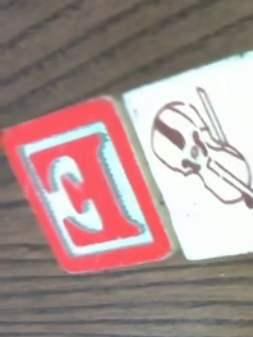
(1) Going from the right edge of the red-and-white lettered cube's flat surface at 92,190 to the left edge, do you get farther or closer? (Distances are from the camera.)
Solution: Farther.
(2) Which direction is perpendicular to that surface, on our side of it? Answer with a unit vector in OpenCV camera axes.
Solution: x=-0.72, y=0.25, z=-0.64
